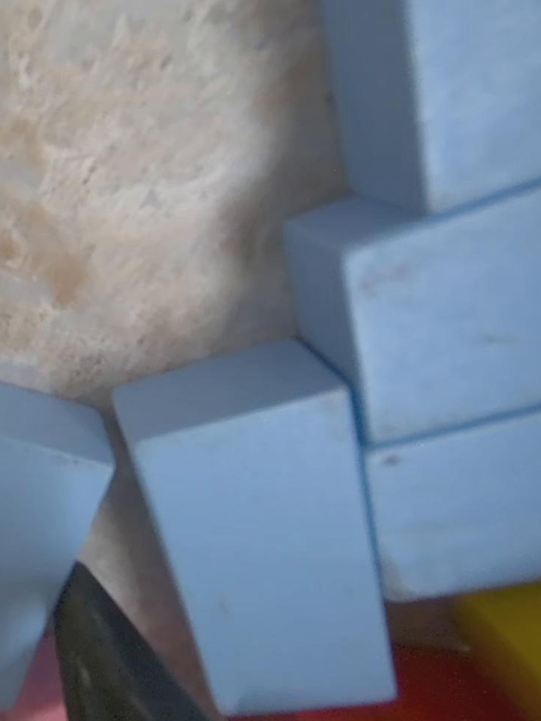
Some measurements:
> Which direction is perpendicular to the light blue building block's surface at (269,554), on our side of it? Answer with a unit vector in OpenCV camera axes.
x=0.39, y=0.48, z=-0.79
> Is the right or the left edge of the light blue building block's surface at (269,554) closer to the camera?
The left edge.
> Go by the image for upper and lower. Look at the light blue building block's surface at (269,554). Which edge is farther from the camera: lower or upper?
The lower edge.
